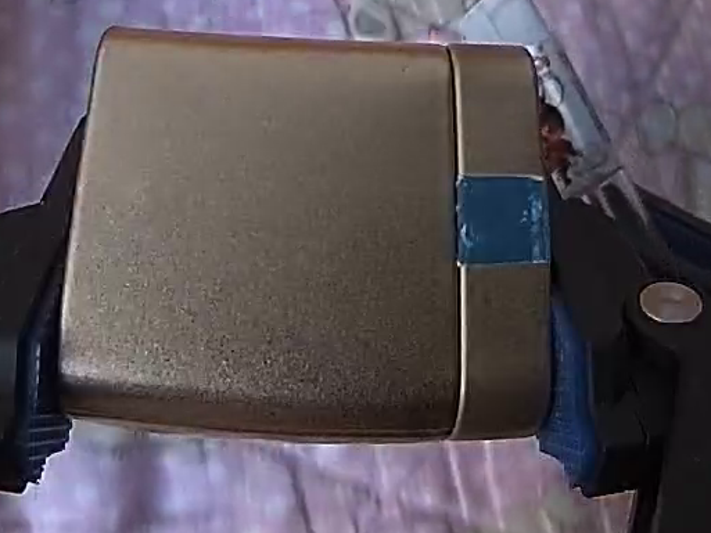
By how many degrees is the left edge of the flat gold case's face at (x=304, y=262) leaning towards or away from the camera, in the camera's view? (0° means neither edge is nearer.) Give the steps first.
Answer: Normal (right, down, forward): [0.10, -0.15, -0.98]
Result: Towards the camera by 2°
